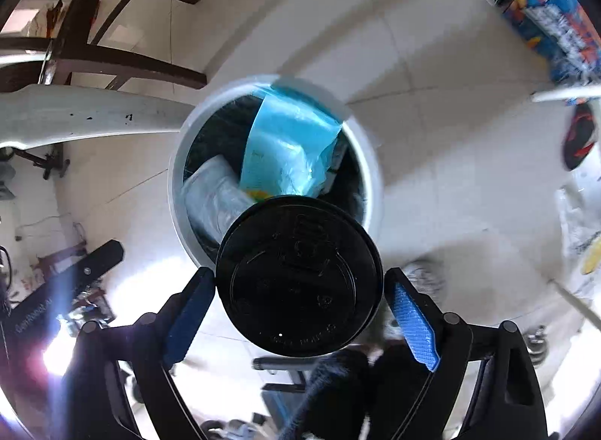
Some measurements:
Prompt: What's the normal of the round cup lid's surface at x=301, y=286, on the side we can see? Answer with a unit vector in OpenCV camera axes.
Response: [-0.08, 0.07, -0.99]

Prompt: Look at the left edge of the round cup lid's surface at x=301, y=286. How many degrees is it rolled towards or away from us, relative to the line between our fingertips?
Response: 5 degrees away

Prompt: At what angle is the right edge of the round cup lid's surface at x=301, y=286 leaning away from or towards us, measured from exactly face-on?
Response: 5 degrees towards

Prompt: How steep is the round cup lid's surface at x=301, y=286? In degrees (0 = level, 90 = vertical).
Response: 18 degrees

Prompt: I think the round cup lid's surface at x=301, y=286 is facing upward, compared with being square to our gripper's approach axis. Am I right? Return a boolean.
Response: true

